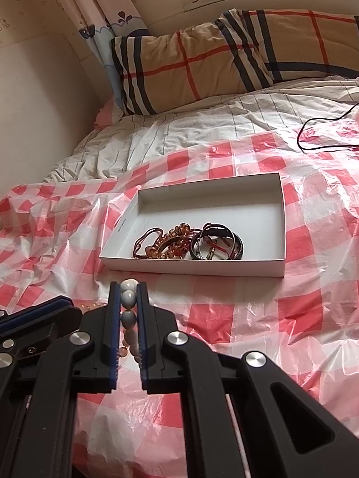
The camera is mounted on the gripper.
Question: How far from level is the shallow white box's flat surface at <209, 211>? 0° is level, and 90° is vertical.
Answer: 1 deg

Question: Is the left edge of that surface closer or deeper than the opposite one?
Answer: deeper

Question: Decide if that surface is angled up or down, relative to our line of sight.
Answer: up

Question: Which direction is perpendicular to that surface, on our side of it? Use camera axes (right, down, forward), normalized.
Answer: [-0.32, -0.67, -0.67]

